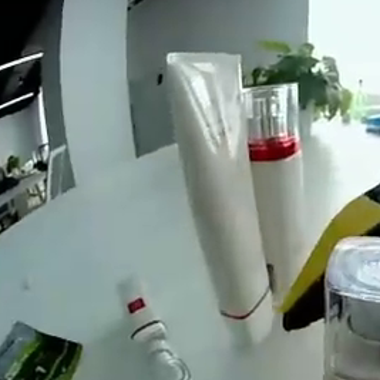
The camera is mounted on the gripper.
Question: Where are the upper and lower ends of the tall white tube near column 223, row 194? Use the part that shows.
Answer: column 203, row 46 and column 261, row 341

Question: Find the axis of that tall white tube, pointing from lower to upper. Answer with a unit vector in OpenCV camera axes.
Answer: [-0.25, -0.94, -0.22]

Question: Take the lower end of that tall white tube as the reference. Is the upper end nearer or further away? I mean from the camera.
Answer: Nearer

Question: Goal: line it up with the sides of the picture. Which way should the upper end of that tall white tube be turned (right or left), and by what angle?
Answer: Turn it right by 11°

